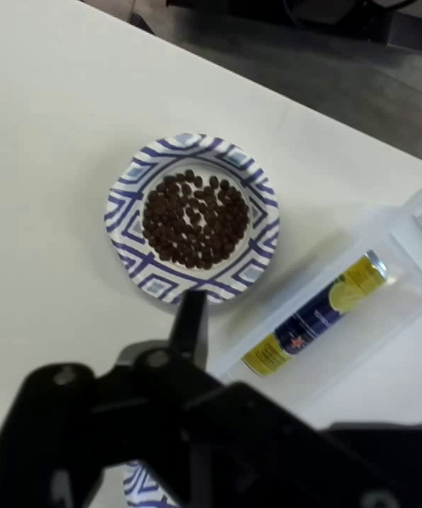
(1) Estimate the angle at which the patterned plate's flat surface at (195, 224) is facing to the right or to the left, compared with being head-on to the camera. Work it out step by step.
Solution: Normal (right, down, forward): x=-0.04, y=0.19, z=-0.98
Result: 4 degrees to the left.
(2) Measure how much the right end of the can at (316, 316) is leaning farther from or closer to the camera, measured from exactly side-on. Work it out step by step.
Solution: Ends: right (381, 261); left (251, 371)
Axis, left to right (right, down, forward): x=0.72, y=-0.66, z=-0.21
Result: 8 degrees closer to the camera.
